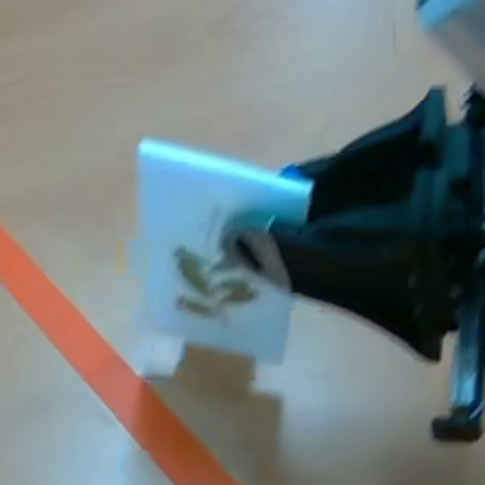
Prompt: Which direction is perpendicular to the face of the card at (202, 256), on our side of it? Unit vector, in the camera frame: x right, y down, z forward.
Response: [-0.19, 0.55, -0.81]

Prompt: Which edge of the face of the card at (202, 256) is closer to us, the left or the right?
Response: right

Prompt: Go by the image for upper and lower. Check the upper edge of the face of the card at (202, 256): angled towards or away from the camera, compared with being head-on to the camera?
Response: towards

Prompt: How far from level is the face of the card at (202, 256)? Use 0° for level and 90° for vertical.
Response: 83°

